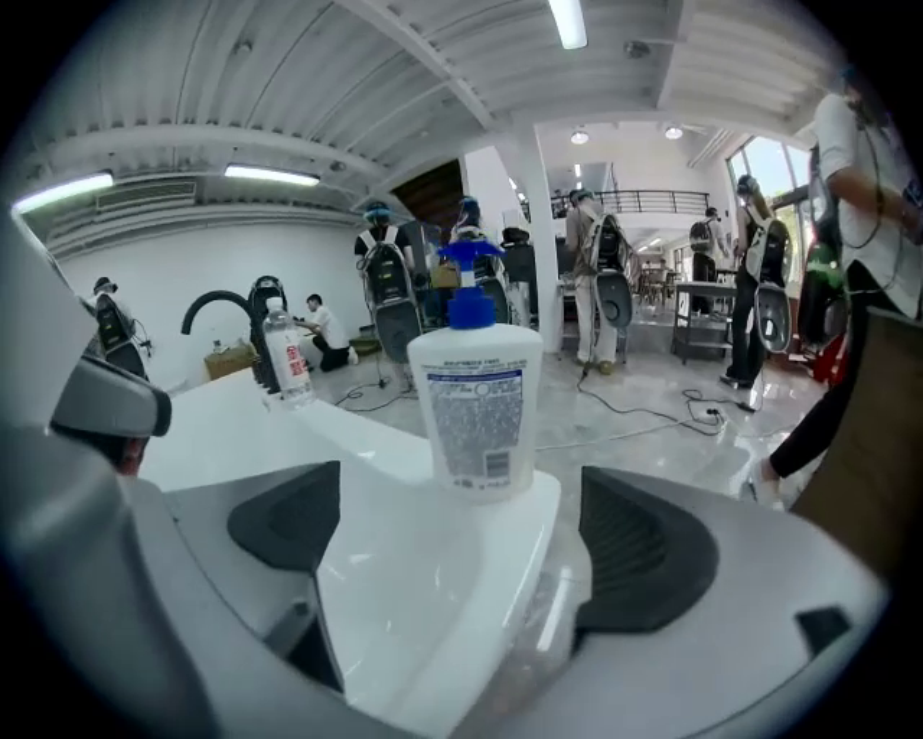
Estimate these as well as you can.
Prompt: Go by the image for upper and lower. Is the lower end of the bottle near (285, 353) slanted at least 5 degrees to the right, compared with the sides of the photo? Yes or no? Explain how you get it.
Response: Ends: lower (302, 405); upper (273, 297)
Result: yes

